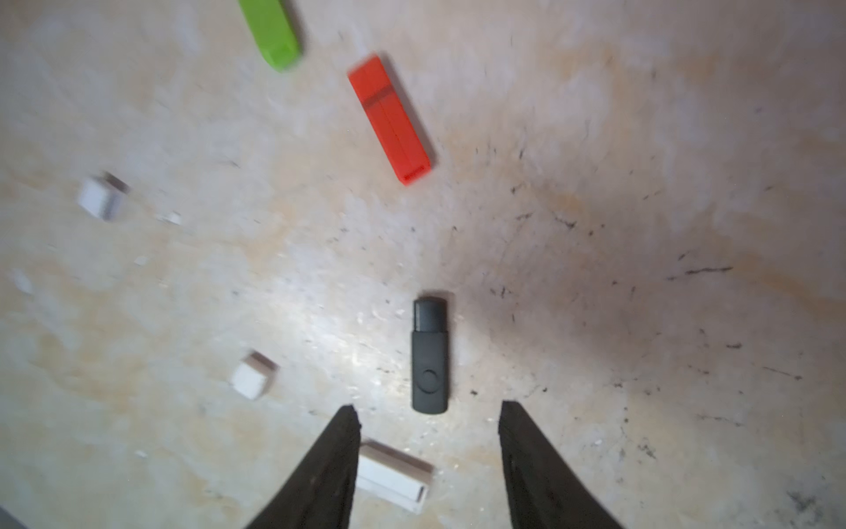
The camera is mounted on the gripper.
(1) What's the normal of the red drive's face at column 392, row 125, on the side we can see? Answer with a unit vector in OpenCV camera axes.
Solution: [-0.20, 0.12, -0.97]
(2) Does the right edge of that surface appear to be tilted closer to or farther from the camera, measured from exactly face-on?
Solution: Closer to the camera
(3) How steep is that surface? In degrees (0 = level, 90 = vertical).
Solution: 3°
